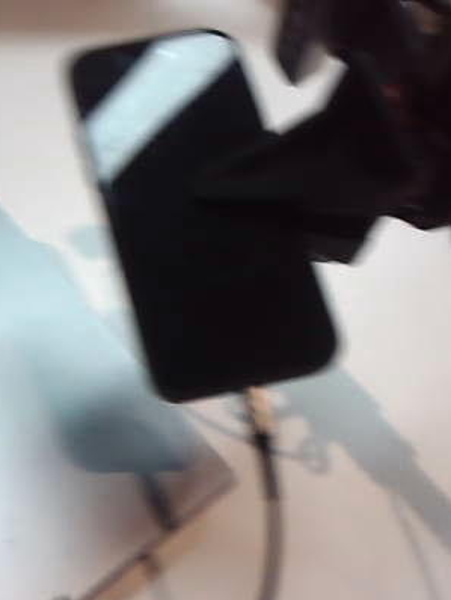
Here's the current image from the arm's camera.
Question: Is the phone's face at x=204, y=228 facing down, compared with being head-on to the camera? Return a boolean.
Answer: False

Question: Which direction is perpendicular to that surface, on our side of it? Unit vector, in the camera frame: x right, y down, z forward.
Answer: (0.14, -0.29, -0.95)

